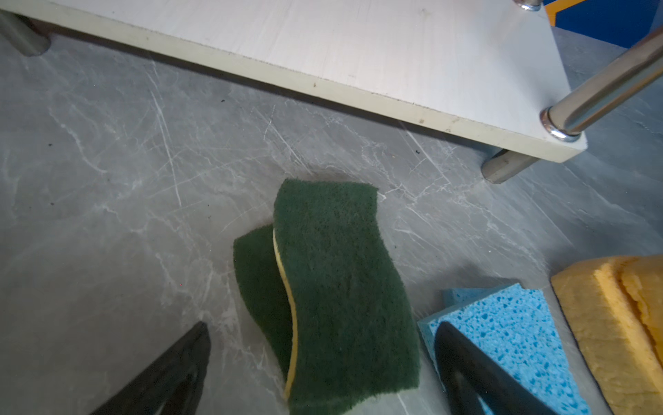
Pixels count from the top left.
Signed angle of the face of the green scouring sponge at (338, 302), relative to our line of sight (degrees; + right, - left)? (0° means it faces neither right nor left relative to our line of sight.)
15
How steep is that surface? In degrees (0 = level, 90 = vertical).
6 degrees
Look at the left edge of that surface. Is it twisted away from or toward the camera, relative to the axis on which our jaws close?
toward the camera
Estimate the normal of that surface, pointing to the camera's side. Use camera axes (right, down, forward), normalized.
x=0.24, y=-0.42, z=-0.88
